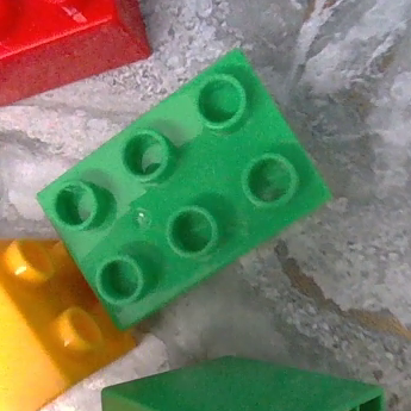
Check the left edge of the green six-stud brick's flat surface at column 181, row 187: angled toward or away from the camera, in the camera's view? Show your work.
Normal (right, down, forward): [-0.22, -0.08, -0.97]
Result: away from the camera

